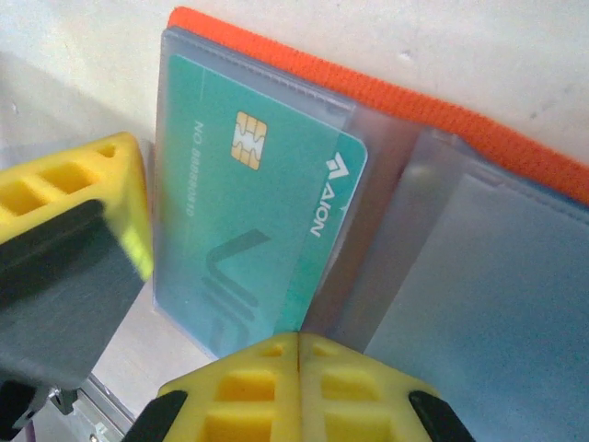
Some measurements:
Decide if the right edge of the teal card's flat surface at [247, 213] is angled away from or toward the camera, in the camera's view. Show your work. Normal (right, down, forward): [-0.55, 0.34, -0.76]
Result: toward
